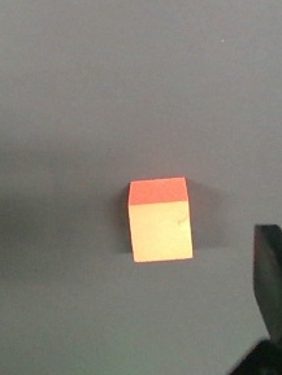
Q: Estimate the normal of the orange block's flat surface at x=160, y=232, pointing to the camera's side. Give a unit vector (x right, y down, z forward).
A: [-0.01, 0.35, -0.94]
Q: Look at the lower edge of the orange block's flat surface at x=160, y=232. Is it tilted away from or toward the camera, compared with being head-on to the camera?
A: away
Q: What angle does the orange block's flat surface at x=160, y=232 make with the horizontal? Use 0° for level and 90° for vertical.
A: 3 deg
